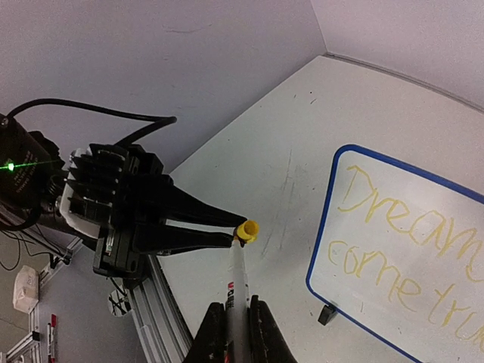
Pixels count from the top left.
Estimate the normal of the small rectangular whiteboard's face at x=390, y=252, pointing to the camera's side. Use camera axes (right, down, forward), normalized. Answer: x=-0.76, y=0.29, z=-0.59
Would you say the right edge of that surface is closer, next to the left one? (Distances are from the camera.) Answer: Yep.
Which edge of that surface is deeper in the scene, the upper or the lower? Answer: The lower edge.
